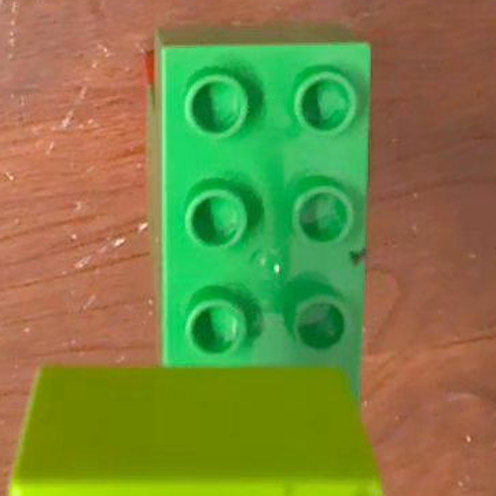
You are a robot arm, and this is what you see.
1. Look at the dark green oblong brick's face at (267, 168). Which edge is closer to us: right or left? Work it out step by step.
Normal (right, down, forward): (0.15, 0.23, -0.96)
Result: left
